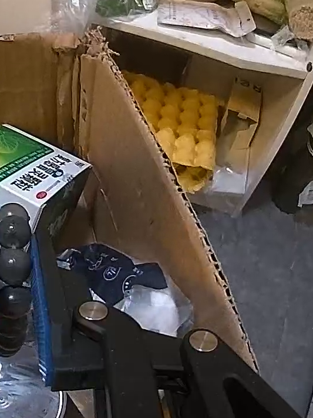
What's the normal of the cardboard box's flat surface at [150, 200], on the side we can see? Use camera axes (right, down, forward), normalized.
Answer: x=-0.90, y=0.18, z=-0.39
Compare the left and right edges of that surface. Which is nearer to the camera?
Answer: The right edge.
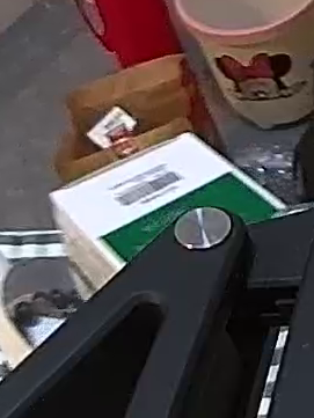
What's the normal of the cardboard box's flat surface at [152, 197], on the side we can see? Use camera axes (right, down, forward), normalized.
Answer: x=-0.06, y=-0.72, z=-0.69
